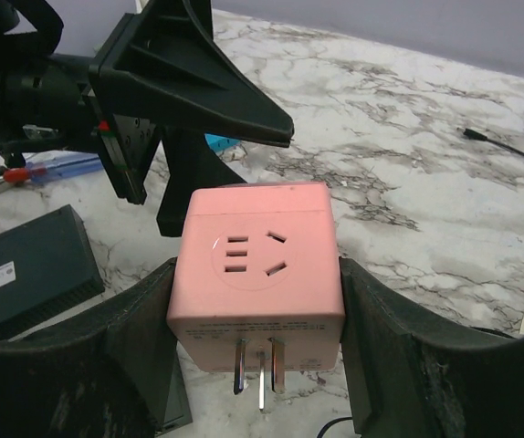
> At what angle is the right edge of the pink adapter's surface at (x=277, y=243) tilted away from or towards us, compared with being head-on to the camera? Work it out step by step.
Normal (right, down, forward): (-0.08, -0.64, -0.76)
Result: 3 deg towards
